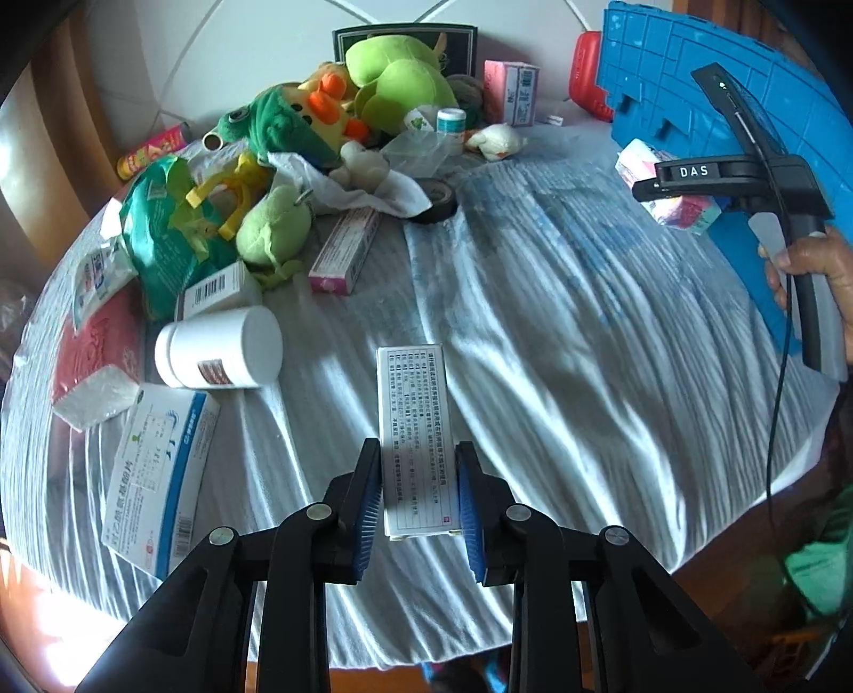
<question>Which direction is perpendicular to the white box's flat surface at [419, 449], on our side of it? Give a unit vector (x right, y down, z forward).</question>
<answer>x=0.10, y=-0.47, z=-0.88</answer>
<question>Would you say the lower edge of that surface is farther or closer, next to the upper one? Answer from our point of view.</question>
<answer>closer</answer>
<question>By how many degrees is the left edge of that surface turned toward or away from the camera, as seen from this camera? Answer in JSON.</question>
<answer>{"direction": "toward", "degrees": 4}</answer>
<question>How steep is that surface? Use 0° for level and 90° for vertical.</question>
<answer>7°</answer>
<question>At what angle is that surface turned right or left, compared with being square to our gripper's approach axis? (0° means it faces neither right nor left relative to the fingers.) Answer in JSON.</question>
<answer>{"direction": "right", "degrees": 5}</answer>
